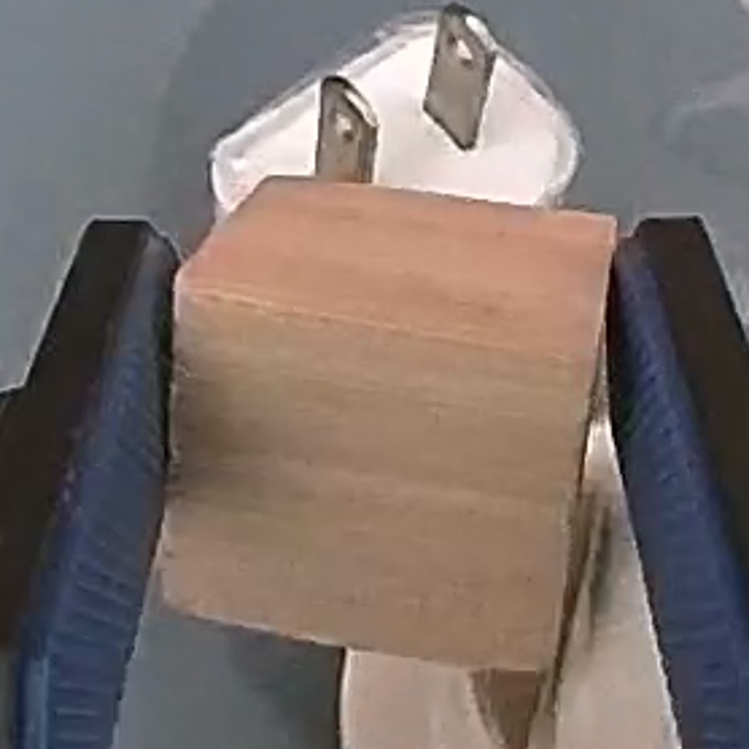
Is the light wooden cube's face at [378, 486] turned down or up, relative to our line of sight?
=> Down.
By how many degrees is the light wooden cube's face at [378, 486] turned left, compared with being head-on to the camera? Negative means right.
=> 15
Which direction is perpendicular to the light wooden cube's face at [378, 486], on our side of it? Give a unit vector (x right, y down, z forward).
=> (-0.21, 0.54, -0.81)
